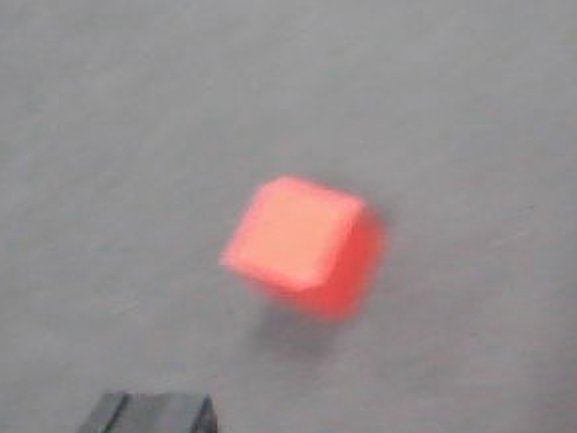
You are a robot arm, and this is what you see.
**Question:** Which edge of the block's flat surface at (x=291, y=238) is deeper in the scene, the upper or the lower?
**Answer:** The upper edge

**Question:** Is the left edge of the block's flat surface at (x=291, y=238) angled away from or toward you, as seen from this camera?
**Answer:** Away from me

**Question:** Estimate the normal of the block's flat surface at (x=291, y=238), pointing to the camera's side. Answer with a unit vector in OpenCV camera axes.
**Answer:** [-0.31, -0.45, -0.84]

